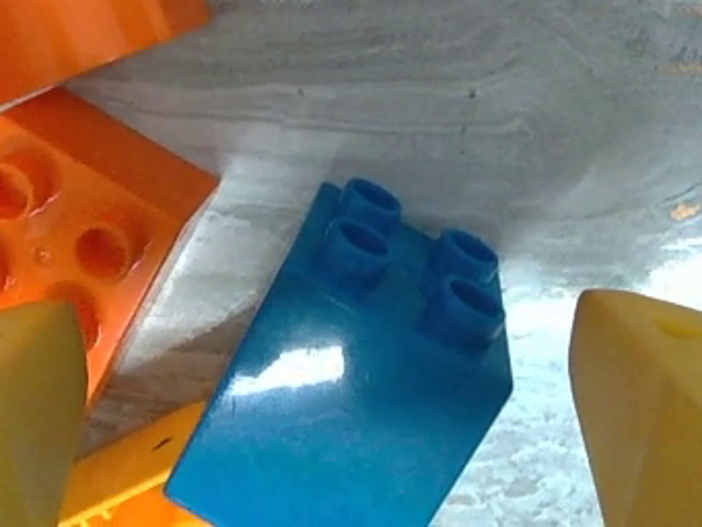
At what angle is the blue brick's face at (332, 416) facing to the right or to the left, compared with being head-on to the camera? Left by 10°.
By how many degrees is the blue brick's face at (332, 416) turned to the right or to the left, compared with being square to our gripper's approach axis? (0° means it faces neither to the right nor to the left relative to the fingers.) Left by 9°.
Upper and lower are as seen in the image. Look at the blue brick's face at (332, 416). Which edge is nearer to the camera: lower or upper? Upper.
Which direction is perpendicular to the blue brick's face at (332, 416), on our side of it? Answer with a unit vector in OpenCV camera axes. (-0.12, 0.38, -0.92)
